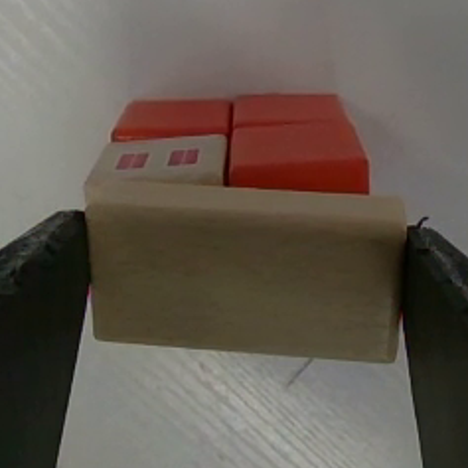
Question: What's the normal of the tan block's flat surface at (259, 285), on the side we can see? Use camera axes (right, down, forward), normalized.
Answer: (-0.11, 0.38, -0.92)

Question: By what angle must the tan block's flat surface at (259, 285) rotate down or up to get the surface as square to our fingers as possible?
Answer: turn it down by 34 deg

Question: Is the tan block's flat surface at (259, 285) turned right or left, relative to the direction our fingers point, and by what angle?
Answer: left by 3 deg

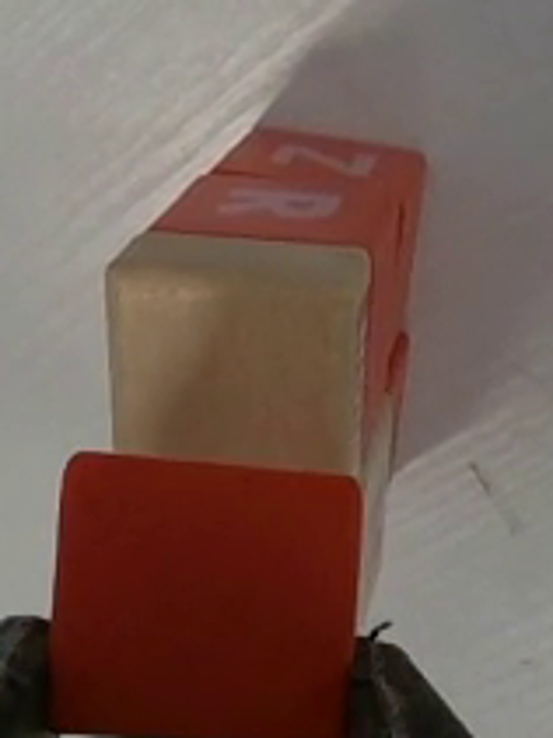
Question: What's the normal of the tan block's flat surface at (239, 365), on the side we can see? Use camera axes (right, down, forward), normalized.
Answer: (-0.13, 0.28, -0.95)

